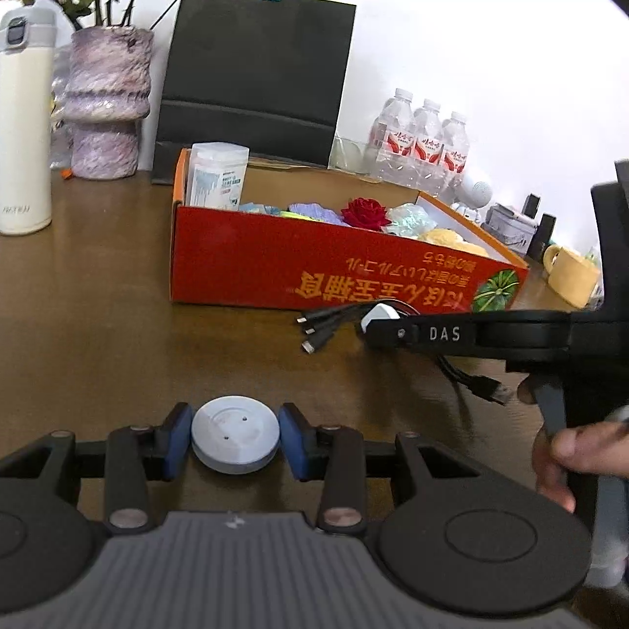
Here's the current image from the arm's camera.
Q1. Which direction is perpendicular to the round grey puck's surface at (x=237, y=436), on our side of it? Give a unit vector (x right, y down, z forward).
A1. x=0.27, y=-0.72, z=-0.64

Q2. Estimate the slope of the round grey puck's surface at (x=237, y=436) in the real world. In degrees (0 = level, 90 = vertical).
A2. 9 degrees

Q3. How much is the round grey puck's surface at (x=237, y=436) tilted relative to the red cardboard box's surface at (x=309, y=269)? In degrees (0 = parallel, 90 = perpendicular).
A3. 85 degrees

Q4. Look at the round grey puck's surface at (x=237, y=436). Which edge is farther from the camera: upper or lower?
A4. upper

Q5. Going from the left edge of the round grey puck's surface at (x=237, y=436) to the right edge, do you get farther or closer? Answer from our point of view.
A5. farther

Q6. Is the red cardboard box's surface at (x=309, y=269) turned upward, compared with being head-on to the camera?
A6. no

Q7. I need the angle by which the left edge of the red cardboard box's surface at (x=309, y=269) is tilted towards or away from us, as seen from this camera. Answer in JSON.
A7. {"direction": "towards", "degrees": 17}

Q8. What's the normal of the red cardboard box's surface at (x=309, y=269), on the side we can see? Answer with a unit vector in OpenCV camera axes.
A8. x=0.25, y=0.63, z=-0.74

